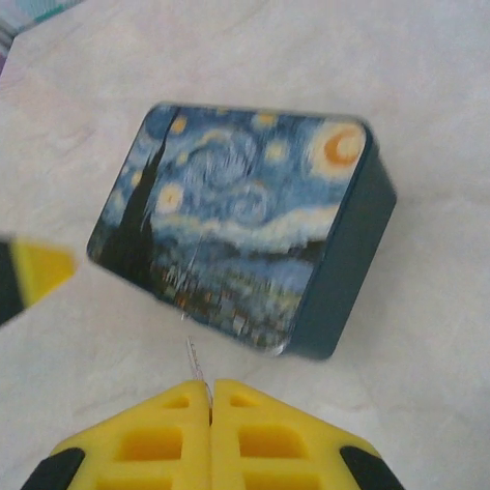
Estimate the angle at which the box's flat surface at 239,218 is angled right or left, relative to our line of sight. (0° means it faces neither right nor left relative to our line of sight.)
32 deg left.
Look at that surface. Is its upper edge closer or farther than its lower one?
Farther.
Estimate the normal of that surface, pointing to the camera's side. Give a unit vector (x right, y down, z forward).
x=-0.48, y=-0.30, z=-0.83
